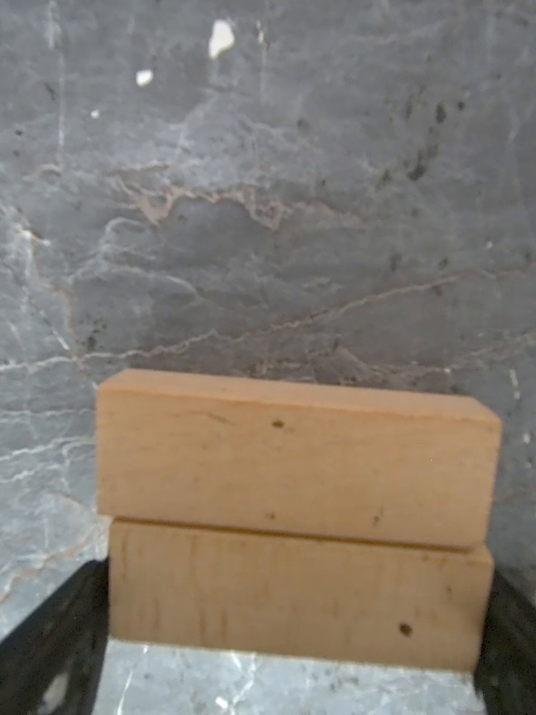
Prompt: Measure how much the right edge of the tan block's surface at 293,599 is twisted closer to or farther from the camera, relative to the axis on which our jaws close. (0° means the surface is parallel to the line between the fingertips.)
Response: 2° closer to the camera

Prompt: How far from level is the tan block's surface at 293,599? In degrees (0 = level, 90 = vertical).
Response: 2°

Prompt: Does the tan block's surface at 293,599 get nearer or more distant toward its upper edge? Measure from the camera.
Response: nearer

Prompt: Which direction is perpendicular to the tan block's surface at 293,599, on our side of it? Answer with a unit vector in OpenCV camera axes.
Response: x=-0.08, y=0.16, z=-0.98

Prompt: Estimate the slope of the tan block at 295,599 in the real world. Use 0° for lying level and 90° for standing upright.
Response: 0°

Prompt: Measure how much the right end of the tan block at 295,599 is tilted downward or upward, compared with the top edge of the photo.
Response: 6° downward

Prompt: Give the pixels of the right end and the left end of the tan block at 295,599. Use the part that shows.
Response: 500,622 and 98,578

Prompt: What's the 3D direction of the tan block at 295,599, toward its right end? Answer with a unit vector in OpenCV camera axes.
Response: x=0.99, y=0.10, z=-0.06

